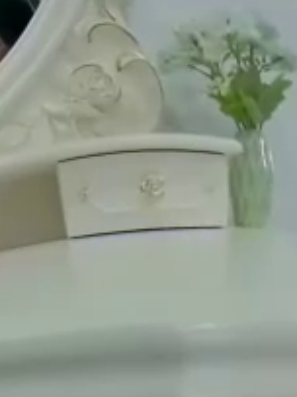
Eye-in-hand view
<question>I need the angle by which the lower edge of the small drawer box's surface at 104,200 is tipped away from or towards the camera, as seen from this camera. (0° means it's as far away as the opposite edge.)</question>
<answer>2 deg away.</answer>
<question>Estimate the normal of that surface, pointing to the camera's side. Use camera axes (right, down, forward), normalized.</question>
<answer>(0.03, 0.03, -1.00)</answer>
